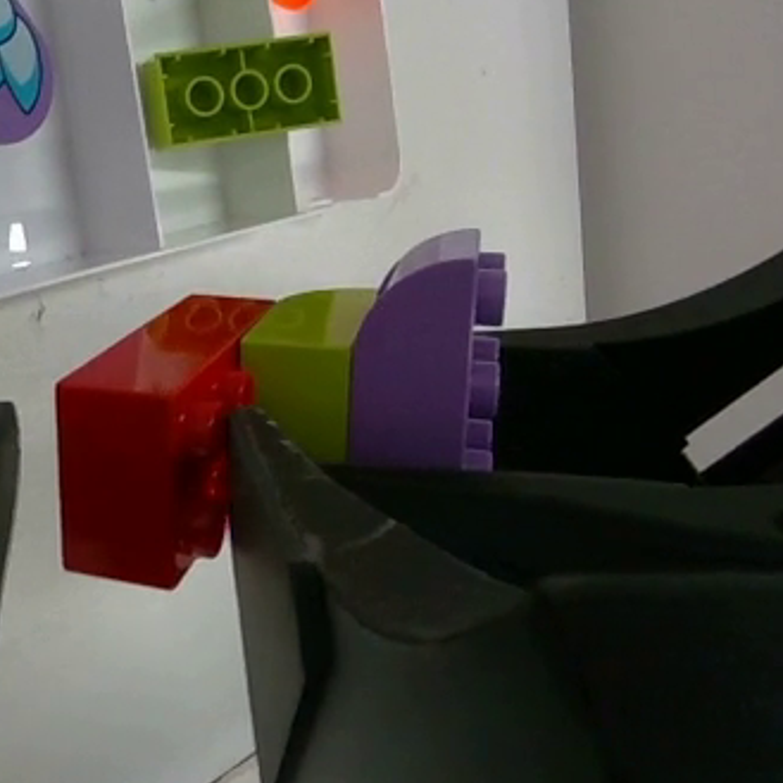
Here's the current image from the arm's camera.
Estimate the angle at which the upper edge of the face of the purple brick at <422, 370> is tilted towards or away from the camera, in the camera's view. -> 13 degrees towards
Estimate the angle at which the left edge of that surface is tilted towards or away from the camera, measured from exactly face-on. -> 6 degrees towards
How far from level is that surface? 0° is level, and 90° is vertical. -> 59 degrees
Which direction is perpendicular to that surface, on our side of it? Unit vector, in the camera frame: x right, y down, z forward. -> x=0.07, y=0.24, z=-0.97
